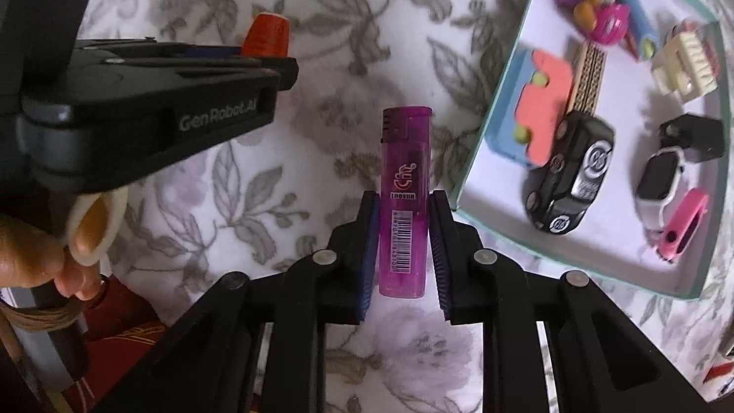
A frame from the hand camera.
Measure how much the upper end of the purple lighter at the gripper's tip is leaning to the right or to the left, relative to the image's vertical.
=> 1 degree right.
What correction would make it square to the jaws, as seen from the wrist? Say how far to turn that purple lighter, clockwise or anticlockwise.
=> Turn it 1 degree anticlockwise.
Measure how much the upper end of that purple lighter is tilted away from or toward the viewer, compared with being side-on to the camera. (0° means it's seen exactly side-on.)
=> 6 degrees toward.
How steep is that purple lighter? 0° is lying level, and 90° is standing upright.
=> 5 degrees.
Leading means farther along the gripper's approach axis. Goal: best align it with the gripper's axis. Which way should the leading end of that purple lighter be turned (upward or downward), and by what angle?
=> Turn it 65 degrees down.
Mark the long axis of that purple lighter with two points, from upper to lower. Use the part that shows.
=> (406,106) and (402,297)
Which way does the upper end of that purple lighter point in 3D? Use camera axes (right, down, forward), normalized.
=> x=0.02, y=-0.99, z=-0.10
